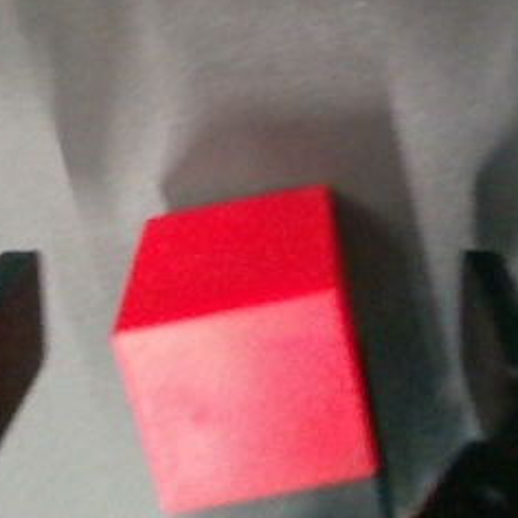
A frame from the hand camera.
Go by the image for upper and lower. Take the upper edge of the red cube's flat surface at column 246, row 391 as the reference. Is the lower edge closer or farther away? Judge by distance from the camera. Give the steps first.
Normal (right, down, forward): [-0.08, 0.50, -0.86]
Result: Farther away.

